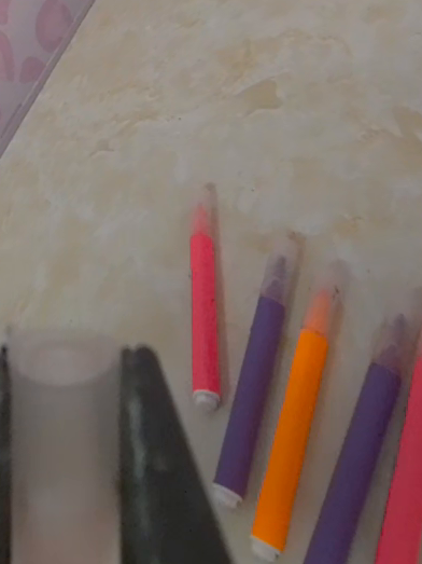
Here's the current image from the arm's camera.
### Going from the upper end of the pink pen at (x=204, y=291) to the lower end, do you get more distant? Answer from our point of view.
nope

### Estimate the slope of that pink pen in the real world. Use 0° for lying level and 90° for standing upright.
2°

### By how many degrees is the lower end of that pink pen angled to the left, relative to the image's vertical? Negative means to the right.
-1

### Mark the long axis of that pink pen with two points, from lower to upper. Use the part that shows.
(x=206, y=410) and (x=202, y=184)

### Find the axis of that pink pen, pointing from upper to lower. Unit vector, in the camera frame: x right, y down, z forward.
[-0.01, 0.84, -0.54]

